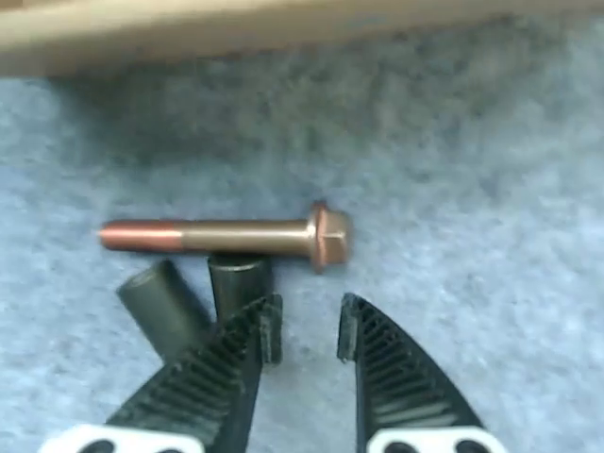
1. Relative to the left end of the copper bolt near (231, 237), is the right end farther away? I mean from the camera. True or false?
False.
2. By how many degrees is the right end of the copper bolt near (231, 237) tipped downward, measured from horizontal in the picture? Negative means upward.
0
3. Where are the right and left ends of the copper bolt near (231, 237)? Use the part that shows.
(349, 237) and (99, 236)
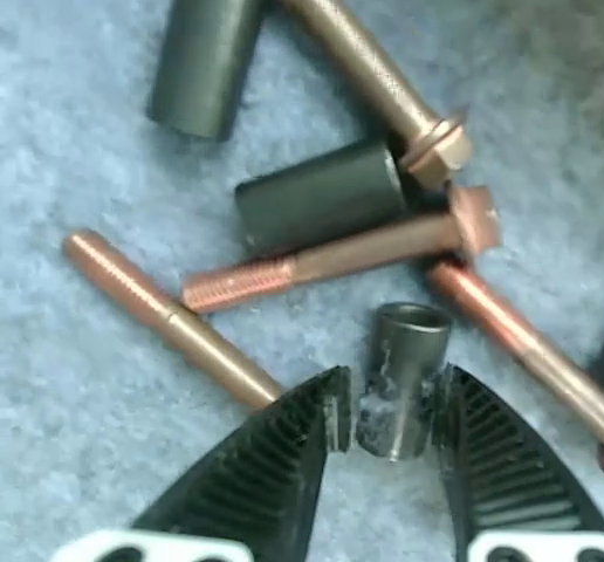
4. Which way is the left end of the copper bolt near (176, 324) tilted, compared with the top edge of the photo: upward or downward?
Up.
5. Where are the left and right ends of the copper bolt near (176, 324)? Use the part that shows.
(68, 235) and (273, 404)
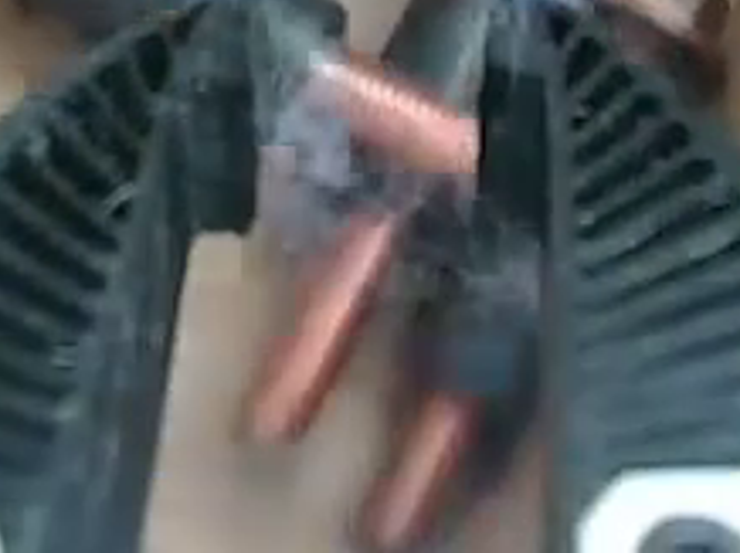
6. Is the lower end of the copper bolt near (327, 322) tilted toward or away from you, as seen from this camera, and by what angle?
Away by 15 degrees.
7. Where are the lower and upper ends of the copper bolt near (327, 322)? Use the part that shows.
(264, 446) and (387, 204)
